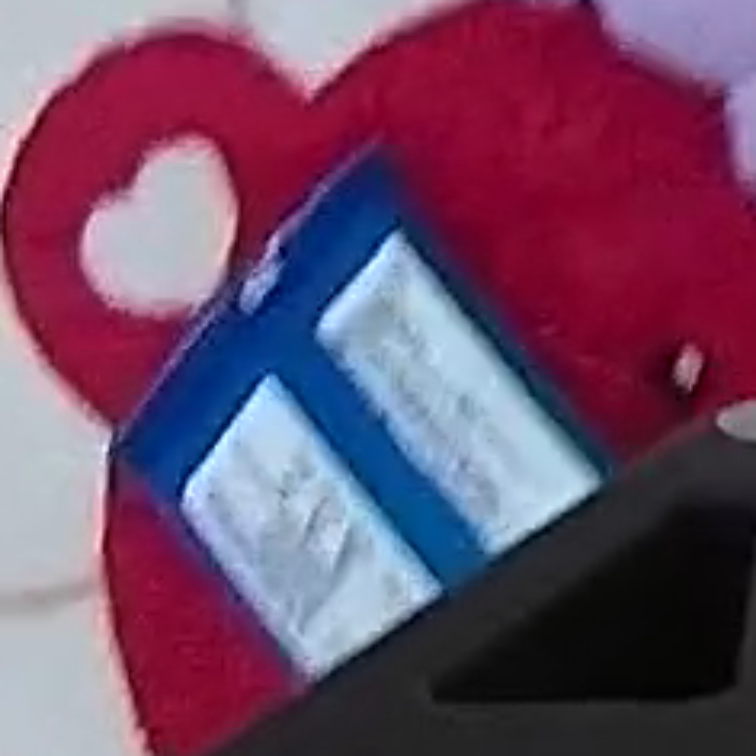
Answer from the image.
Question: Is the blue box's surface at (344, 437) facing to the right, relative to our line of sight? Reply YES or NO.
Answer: NO

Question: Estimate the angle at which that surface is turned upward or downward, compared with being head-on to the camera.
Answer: Up by 17°.

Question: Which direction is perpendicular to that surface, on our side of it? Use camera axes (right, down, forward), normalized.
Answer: x=-0.49, y=-0.27, z=-0.83

